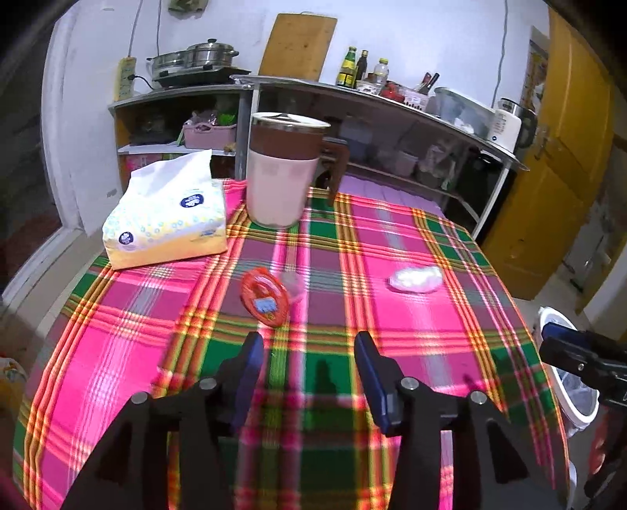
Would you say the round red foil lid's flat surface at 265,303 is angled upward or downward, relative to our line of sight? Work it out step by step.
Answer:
Normal (right, down, forward): [-0.41, 0.29, -0.86]
Result: down
